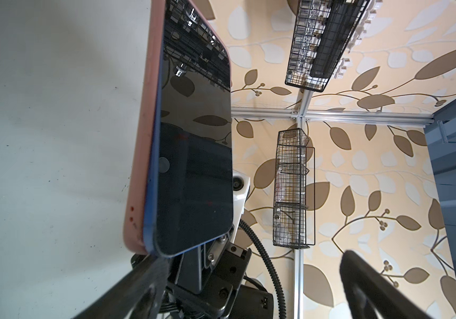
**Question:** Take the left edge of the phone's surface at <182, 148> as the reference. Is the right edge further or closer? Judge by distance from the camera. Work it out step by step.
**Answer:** Normal (right, down, forward): x=0.84, y=-0.12, z=-0.53
Result: Further

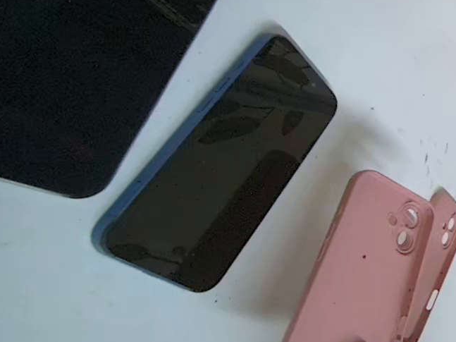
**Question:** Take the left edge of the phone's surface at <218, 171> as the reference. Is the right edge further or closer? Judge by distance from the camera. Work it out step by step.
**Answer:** Normal (right, down, forward): x=0.63, y=0.17, z=-0.76
Result: Further

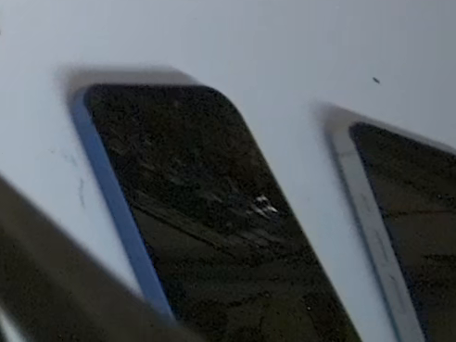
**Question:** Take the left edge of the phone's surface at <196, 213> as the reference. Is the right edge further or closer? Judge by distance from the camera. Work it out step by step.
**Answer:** Normal (right, down, forward): x=0.72, y=-0.21, z=-0.66
Result: Further

